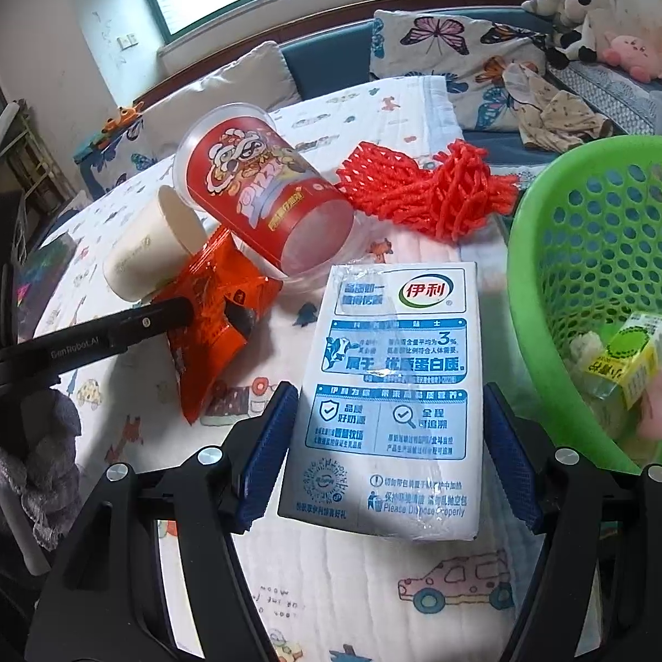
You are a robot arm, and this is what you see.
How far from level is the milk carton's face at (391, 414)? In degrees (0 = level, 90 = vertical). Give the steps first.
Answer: Normal (right, down, forward): x=-0.29, y=-0.52, z=-0.80
Up: x=-0.34, y=-0.52, z=-0.79
Result: 3°
